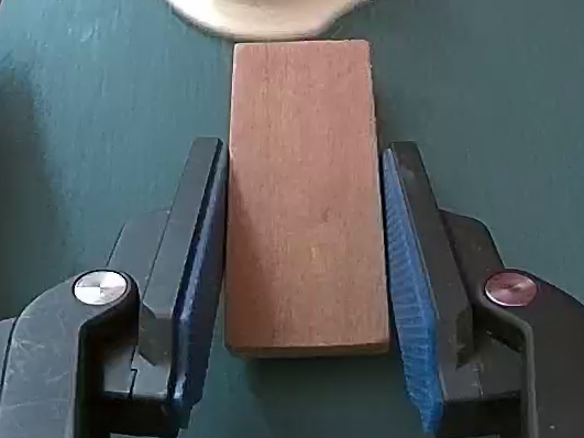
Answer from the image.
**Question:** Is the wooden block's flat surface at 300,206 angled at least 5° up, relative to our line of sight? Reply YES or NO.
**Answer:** YES

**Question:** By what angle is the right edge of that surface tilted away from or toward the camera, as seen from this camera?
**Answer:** Toward the camera by 4°

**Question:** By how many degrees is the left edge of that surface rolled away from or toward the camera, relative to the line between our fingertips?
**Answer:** Away from the camera by 4°

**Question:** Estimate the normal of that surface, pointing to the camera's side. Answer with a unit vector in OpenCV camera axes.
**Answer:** x=-0.07, y=-0.37, z=-0.93

